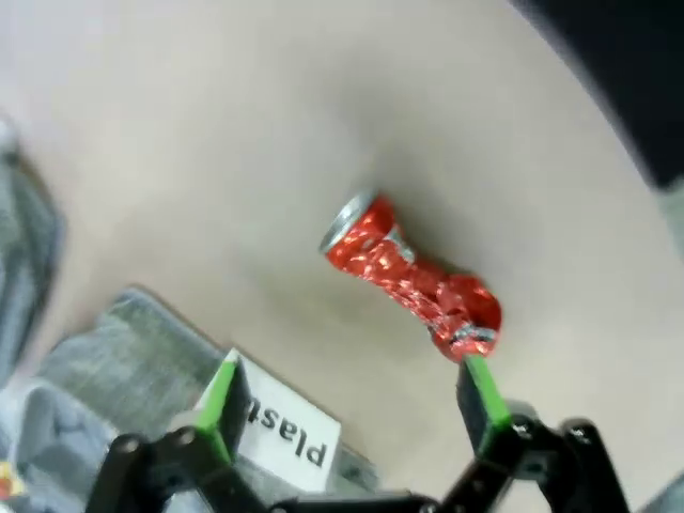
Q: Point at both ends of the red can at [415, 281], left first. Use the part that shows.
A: [335, 216] and [494, 346]
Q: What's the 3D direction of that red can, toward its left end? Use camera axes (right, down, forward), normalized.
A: [-0.77, -0.60, -0.23]
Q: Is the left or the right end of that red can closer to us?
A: the left end
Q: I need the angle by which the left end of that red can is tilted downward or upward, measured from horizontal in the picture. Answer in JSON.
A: {"direction": "up", "degrees": 39}
